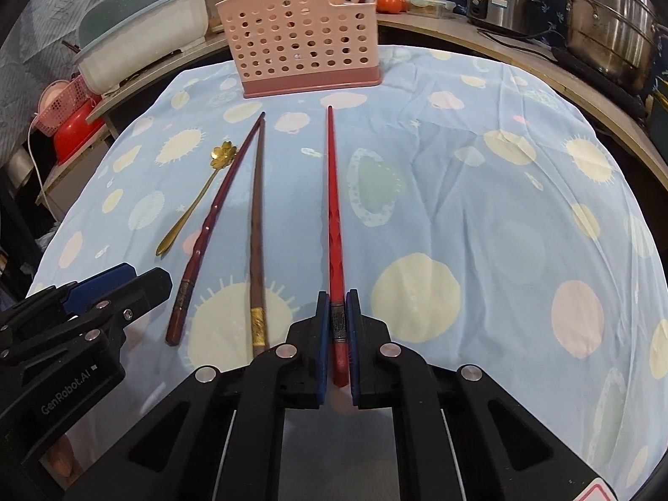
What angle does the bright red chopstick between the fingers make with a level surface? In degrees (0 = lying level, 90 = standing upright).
2 degrees
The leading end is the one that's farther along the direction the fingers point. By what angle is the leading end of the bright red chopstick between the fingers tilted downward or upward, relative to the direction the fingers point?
38 degrees upward
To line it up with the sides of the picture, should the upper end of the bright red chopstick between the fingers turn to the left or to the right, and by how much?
Turn it 2 degrees to the right
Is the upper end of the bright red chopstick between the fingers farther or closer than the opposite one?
Farther
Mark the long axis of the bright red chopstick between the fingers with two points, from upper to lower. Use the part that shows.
(x=329, y=106) and (x=341, y=386)
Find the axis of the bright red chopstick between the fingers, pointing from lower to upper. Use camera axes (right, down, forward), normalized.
x=-0.03, y=-0.83, z=0.56
